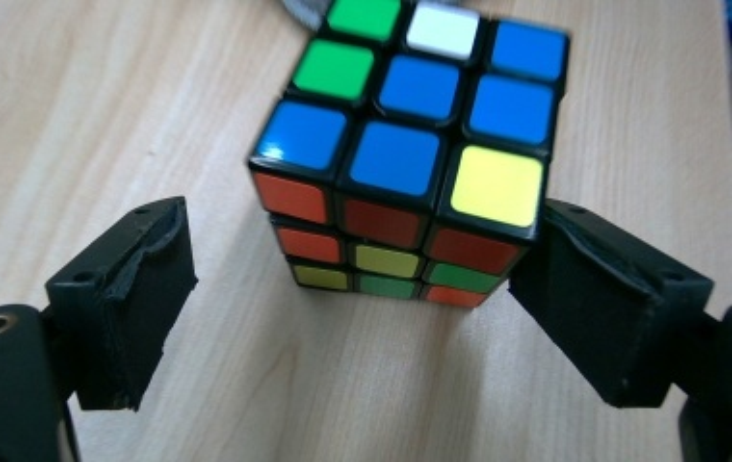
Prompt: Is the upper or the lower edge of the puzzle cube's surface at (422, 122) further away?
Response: upper

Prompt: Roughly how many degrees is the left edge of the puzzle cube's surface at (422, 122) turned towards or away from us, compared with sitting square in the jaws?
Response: 1° towards

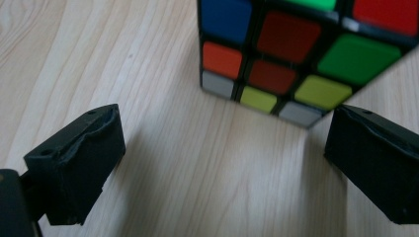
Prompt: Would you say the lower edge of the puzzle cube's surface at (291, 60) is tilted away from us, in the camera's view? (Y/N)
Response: Y

